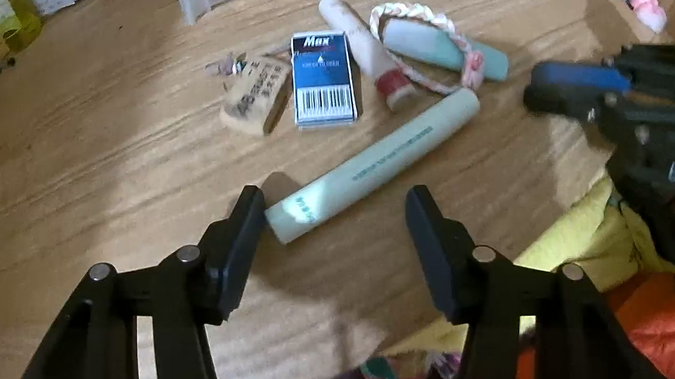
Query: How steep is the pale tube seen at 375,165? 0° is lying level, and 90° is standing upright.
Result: 1 deg
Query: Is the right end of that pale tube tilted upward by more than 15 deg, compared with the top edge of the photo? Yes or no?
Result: yes
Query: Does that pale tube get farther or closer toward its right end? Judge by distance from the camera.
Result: farther
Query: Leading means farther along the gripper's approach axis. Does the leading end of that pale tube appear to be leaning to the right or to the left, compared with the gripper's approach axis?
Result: right
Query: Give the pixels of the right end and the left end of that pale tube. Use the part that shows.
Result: 475,95 and 272,229
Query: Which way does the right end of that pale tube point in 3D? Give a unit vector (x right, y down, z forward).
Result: (0.83, -0.53, 0.18)
